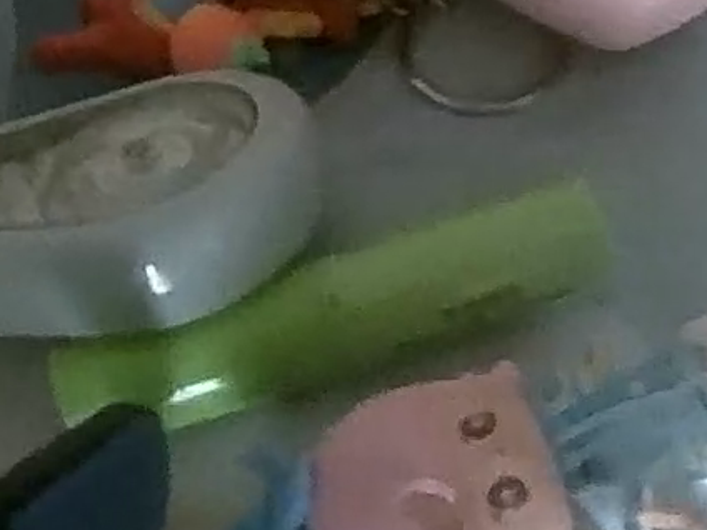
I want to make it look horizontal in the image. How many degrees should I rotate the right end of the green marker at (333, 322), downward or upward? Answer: Turn it down by 19°.
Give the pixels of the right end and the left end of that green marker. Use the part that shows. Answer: (605, 224) and (61, 416)
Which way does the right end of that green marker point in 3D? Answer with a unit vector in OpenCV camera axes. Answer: x=0.94, y=-0.33, z=0.02
